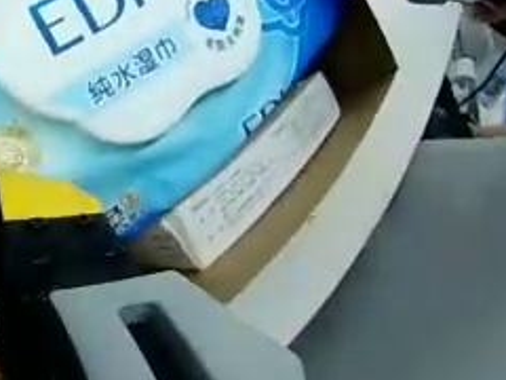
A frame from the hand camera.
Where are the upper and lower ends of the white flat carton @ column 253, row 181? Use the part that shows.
column 331, row 84 and column 162, row 267
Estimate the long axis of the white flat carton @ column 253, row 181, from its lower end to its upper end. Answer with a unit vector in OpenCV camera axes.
x=0.53, y=-0.56, z=0.64
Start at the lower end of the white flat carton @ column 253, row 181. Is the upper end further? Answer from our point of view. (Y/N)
Y
